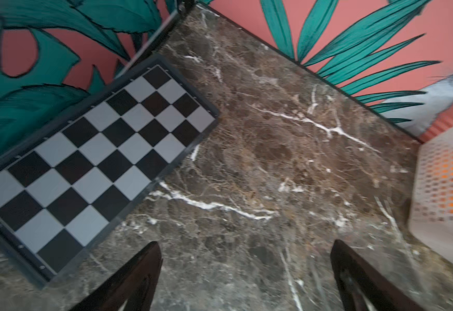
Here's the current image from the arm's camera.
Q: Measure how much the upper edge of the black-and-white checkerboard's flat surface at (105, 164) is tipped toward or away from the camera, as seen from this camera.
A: 14° away.
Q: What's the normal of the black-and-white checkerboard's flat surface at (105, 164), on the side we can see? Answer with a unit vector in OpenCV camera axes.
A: [0.16, -0.26, -0.95]
